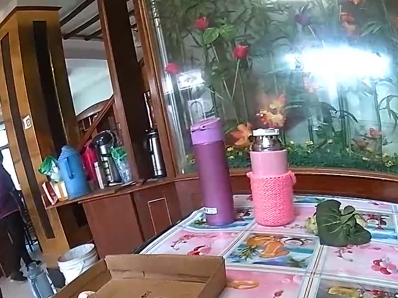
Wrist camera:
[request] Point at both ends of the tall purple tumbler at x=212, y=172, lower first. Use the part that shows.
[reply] x=221, y=226 and x=202, y=119
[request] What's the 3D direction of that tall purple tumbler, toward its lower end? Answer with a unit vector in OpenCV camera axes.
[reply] x=0.18, y=0.98, z=0.03
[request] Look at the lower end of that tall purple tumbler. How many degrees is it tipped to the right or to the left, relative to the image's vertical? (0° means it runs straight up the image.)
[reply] to the right by 10°
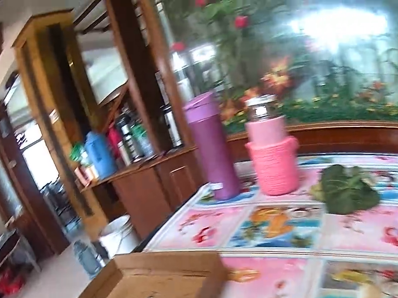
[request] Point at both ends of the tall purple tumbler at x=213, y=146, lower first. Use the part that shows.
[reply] x=228, y=199 and x=198, y=94
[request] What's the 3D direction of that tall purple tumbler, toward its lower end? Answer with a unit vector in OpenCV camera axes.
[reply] x=0.30, y=0.94, z=0.14
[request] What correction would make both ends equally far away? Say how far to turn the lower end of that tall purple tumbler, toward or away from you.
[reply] turn it toward me by 9°
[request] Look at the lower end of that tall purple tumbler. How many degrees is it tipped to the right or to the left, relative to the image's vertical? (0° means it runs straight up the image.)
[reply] to the right by 16°
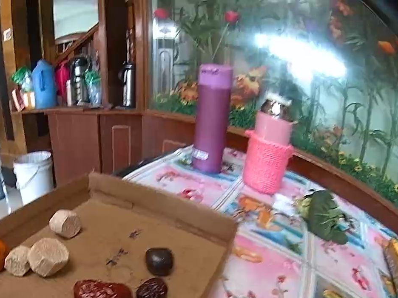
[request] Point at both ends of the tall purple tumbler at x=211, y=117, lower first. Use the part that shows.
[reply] x=205, y=172 and x=215, y=62
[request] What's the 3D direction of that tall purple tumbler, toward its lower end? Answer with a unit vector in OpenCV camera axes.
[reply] x=-0.15, y=0.96, z=0.23
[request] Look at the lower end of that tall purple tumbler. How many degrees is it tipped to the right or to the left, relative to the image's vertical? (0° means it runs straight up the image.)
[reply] to the left by 5°
